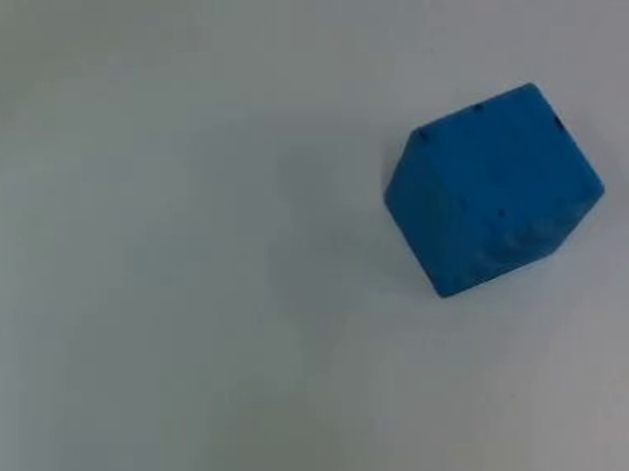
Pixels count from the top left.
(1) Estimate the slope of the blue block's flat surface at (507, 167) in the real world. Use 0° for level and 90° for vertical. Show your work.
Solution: Normal (right, down, forward): x=0.13, y=-0.46, z=-0.88
Up: x=0.13, y=-0.48, z=-0.87
Result: 1°
